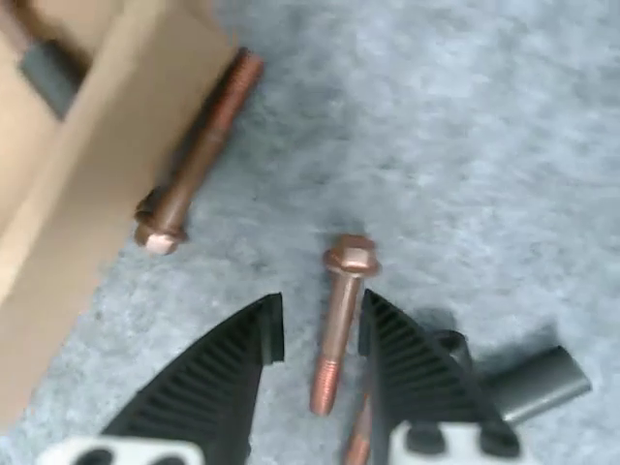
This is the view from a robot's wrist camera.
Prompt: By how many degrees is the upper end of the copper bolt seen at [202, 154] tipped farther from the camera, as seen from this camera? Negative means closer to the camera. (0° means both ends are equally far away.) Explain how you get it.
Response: Ends: upper [256, 55]; lower [148, 251]
Axis, lower to upper (right, down, forward): [0.52, -0.84, -0.16]
Result: -8

